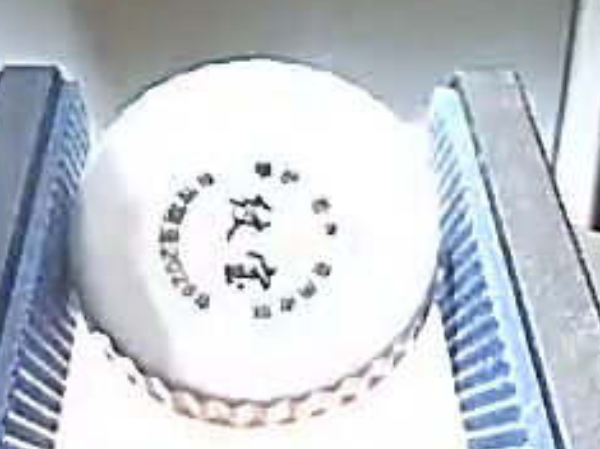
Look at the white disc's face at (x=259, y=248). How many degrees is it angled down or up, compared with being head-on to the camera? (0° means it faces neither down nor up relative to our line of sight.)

up by 17 degrees

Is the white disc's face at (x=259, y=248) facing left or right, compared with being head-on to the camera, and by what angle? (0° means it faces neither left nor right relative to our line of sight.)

left by 1 degree

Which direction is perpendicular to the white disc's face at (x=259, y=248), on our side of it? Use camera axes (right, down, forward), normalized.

x=0.01, y=-0.31, z=-0.95

